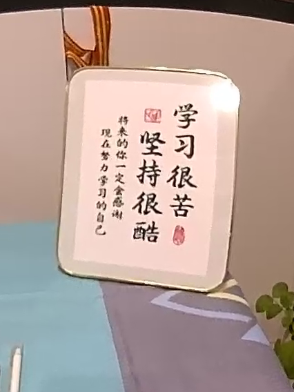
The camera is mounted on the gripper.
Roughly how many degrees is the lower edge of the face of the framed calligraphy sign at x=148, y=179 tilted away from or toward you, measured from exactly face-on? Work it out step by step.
Normal (right, down, forward): (-0.08, -0.06, -1.00)
Result: toward by 6 degrees
